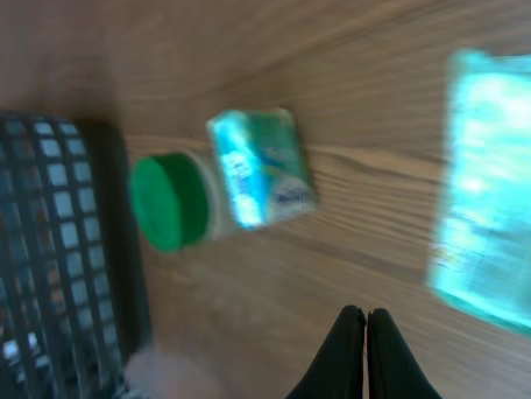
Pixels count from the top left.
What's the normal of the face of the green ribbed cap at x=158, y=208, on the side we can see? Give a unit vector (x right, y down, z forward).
x=-0.76, y=0.20, z=-0.62
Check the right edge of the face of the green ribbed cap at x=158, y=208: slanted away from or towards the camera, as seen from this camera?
towards the camera
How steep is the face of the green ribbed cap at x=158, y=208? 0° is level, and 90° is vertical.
2°
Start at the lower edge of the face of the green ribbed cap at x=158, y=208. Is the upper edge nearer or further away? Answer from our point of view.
nearer
